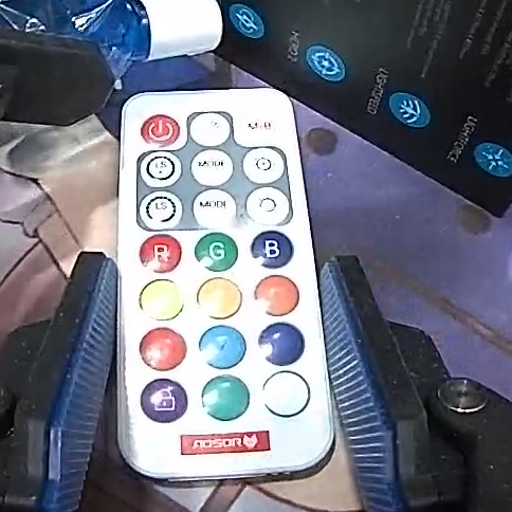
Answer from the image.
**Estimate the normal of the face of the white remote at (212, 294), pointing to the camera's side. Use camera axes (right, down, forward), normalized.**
x=0.04, y=-0.37, z=-0.93

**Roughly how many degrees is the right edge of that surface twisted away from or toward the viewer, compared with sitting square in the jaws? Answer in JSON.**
{"direction": "toward", "degrees": 1}

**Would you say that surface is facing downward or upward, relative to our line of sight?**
Up.

